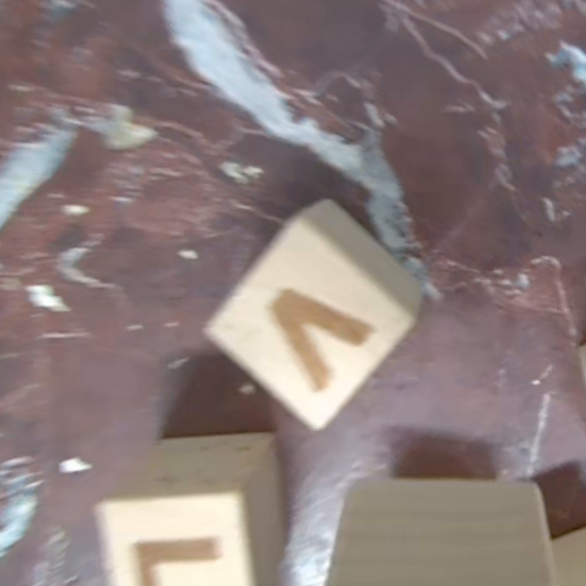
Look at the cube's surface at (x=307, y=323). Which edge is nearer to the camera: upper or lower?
The upper edge.
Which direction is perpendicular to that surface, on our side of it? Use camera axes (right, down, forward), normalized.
(-0.23, 0.21, -0.95)
